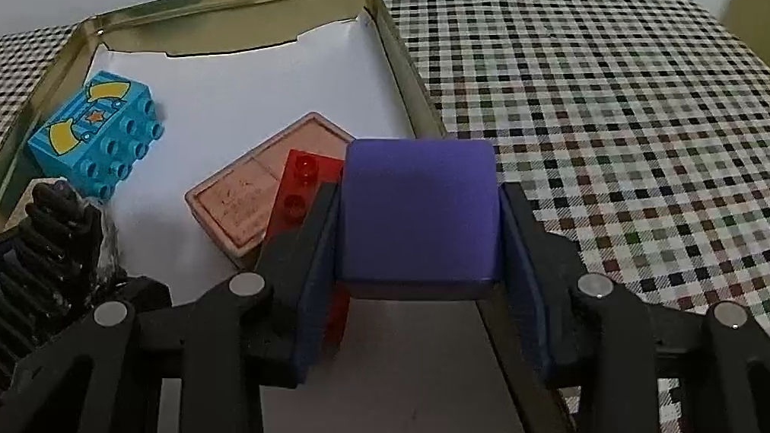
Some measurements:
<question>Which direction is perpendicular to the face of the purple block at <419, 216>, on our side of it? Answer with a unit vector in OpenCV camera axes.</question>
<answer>(-0.07, -0.33, -0.94)</answer>
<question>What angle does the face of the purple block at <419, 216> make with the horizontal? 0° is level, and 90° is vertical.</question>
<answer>18°</answer>
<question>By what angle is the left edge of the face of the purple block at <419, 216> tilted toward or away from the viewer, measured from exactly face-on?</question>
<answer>0°</answer>
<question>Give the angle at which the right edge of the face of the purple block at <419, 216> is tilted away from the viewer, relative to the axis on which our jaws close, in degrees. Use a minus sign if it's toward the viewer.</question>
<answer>-1</answer>
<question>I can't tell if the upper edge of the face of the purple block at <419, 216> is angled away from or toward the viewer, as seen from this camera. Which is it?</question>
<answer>away</answer>
